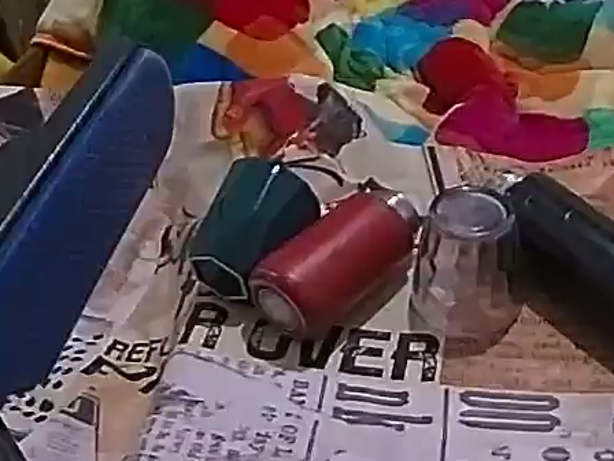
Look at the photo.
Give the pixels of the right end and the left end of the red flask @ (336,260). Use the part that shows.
(407,199) and (265,320)
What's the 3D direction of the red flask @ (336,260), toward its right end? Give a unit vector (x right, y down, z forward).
[0.67, -0.56, 0.50]
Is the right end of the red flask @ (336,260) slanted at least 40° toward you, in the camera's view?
No
